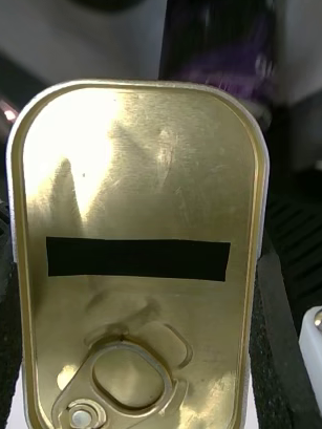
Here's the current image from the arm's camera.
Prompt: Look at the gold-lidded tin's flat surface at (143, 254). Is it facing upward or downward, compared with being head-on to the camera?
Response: Down.

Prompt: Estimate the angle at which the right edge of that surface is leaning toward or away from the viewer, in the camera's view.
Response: 3° toward.

